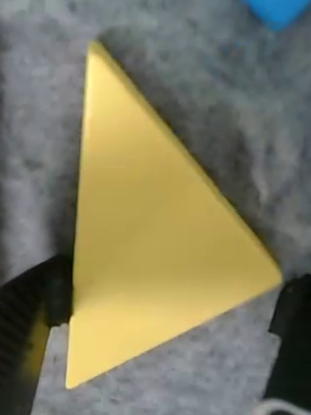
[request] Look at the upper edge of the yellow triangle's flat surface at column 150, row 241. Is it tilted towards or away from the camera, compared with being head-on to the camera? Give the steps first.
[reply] Normal (right, down, forward): (0.09, 0.55, -0.83)
Result: towards
